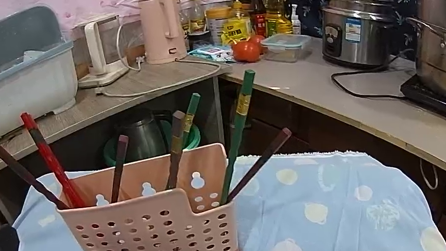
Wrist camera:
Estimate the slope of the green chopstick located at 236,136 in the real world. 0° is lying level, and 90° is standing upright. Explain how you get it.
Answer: Ends: upper 250,69; lower 222,204
Axis, lower to upper (right, down, forward): x=0.15, y=-0.87, z=-0.47
Up: x=-0.13, y=-0.87, z=-0.48
Result: 74°
